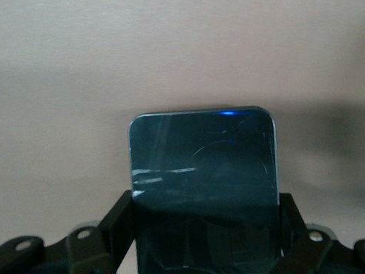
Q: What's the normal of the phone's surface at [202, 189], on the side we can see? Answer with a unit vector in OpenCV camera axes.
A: x=-0.19, y=0.10, z=-0.98
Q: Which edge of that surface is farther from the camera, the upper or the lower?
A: Lower
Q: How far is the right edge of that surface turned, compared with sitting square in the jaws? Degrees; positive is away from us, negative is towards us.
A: -2
